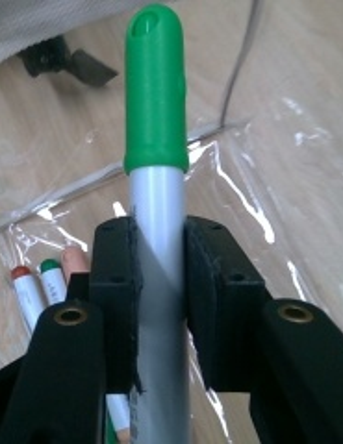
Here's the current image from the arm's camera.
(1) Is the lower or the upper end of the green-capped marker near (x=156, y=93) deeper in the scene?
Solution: the upper end
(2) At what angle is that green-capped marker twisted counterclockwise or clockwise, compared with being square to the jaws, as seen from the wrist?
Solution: counterclockwise by 1°
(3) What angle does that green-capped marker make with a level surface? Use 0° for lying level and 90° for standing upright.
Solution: 10°
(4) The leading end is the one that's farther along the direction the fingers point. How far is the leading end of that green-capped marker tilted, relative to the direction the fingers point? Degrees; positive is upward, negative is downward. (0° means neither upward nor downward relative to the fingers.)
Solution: 66
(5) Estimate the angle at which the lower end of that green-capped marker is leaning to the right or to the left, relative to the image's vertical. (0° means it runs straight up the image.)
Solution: to the right by 1°
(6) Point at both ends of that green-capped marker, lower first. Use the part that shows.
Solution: (x=157, y=172) and (x=153, y=4)
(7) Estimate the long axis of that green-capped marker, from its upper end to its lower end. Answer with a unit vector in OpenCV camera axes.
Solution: x=0.03, y=0.99, z=-0.11
